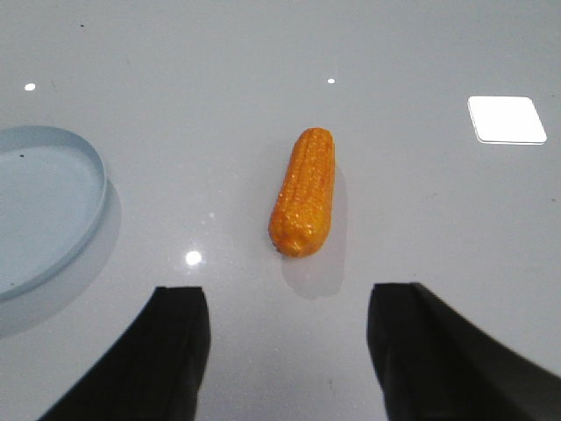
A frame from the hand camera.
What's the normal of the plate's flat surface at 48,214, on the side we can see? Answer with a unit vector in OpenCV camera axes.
x=-0.03, y=-0.58, z=-0.81

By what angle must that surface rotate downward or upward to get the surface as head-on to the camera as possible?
Turn it 39 deg downward.

